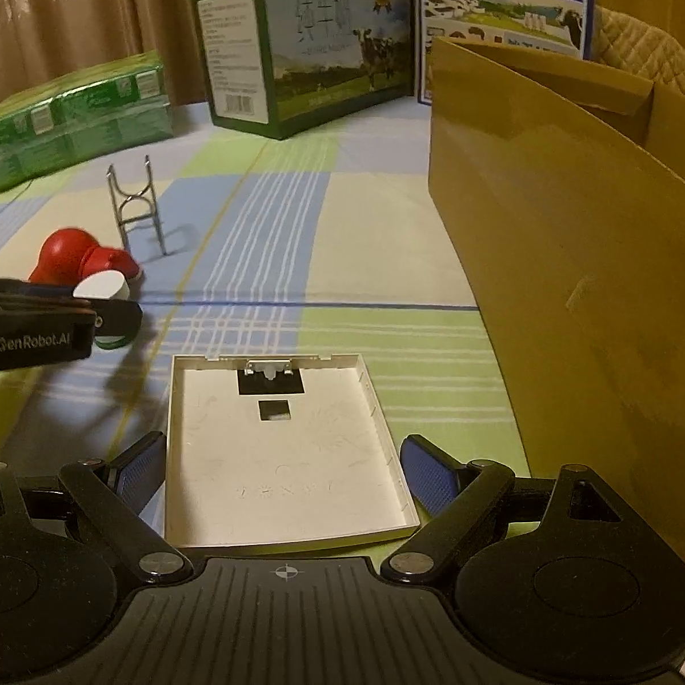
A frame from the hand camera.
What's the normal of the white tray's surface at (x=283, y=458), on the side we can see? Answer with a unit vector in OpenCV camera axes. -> [0.11, -0.69, -0.71]
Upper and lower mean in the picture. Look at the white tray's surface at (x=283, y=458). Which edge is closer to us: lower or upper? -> the lower edge
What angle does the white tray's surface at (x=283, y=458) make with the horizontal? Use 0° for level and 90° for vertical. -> 5°
